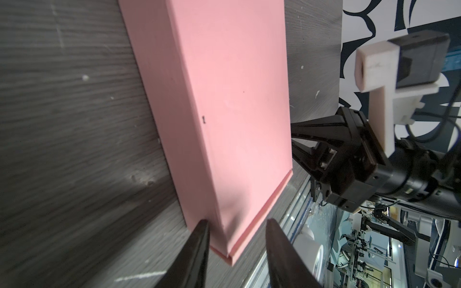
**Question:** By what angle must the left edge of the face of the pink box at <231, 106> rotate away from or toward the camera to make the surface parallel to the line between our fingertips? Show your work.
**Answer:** Normal (right, down, forward): x=0.72, y=0.10, z=-0.69
Line between the fingertips: x=1.00, y=0.00, z=-0.02
Result: Turn it 47 degrees away from the camera.

